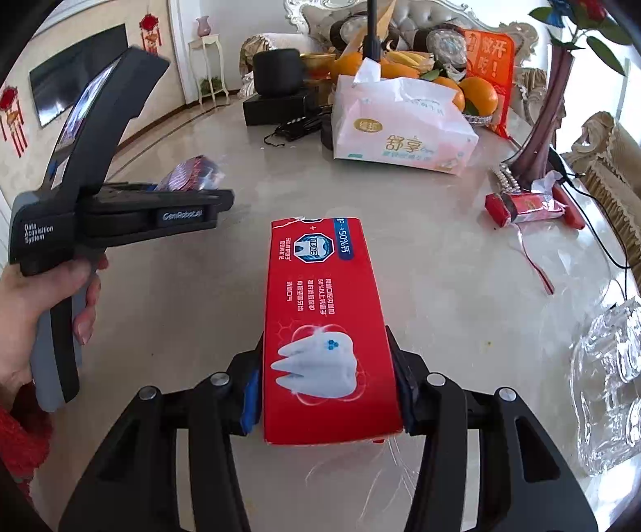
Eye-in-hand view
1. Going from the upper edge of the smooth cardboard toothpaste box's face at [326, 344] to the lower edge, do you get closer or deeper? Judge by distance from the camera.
Closer
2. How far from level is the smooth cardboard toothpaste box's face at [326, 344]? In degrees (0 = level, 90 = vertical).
2 degrees
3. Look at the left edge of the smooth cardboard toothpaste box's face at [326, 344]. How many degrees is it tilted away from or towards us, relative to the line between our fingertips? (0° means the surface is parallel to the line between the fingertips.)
0 degrees
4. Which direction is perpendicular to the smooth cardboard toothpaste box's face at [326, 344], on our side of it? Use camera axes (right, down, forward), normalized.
[-0.02, -0.63, -0.78]
